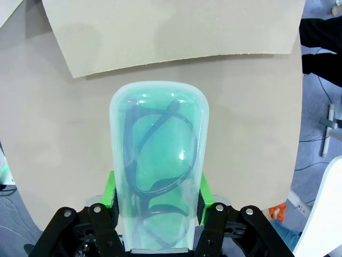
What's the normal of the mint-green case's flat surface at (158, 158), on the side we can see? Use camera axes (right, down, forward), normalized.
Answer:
(0.06, 0.14, -0.99)
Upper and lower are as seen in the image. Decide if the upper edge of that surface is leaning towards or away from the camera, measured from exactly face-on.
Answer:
towards
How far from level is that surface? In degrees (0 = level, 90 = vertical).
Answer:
9 degrees
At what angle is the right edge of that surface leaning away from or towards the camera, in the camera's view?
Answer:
0 degrees
